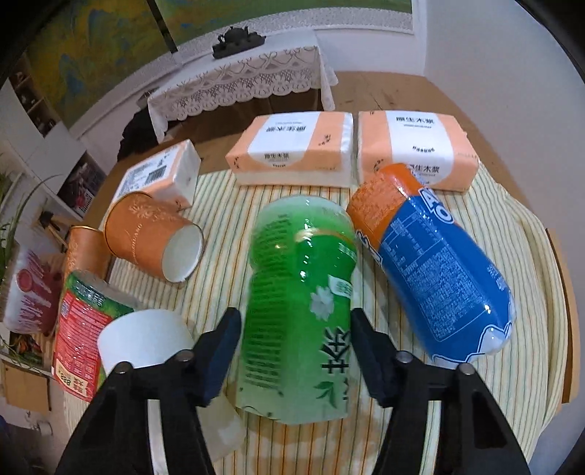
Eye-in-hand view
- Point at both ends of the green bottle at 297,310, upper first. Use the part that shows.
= 304,195 and 290,423
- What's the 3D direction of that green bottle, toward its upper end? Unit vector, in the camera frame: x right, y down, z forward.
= (0.07, -0.89, 0.45)
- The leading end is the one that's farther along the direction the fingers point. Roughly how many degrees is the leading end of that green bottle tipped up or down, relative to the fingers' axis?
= up by 52°
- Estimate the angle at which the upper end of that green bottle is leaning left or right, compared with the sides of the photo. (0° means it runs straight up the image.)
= right by 4°
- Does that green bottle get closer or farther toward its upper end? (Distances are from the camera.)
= farther
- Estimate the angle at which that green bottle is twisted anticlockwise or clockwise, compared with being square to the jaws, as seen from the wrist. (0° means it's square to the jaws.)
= clockwise by 5°
